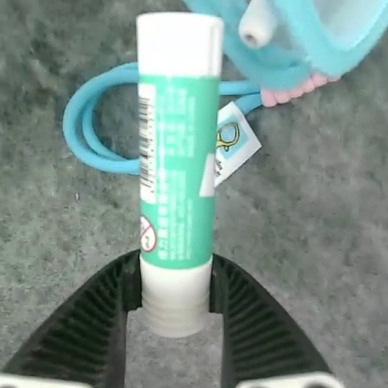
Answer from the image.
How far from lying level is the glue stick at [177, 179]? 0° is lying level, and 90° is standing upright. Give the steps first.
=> Ends: upper [180, 12]; lower [173, 336]
Axis, lower to upper (right, down, forward): (0.04, -0.92, -0.39)
Up: (0.08, 0.16, -0.98)
Result: 14 degrees
